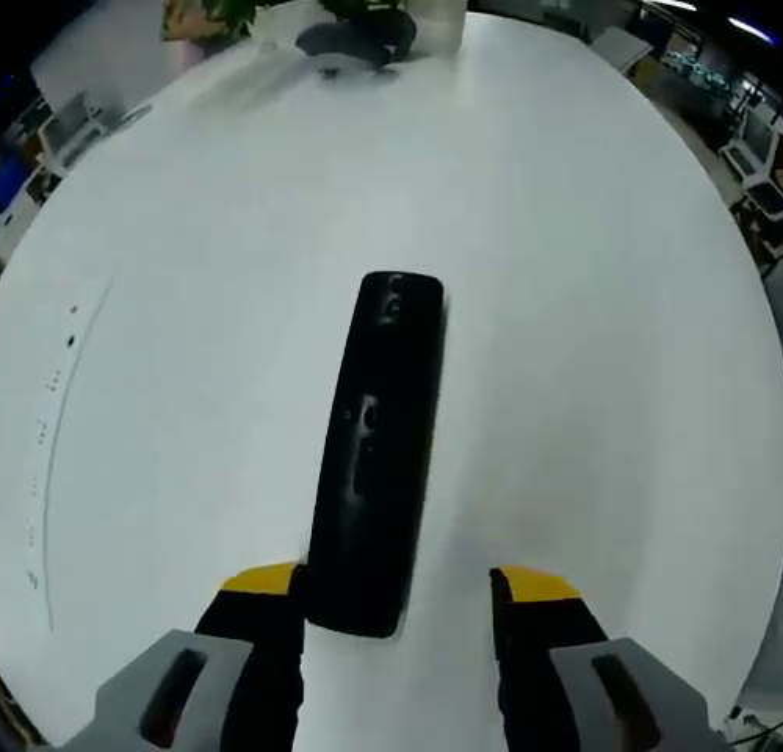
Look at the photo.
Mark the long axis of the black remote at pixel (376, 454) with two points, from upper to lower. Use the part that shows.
(400, 272) and (356, 634)
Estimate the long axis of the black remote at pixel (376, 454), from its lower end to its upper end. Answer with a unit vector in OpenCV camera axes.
(0.12, -0.94, 0.33)
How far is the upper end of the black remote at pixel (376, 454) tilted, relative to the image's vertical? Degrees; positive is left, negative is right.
-7
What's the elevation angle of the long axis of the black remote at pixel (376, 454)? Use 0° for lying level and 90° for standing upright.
1°
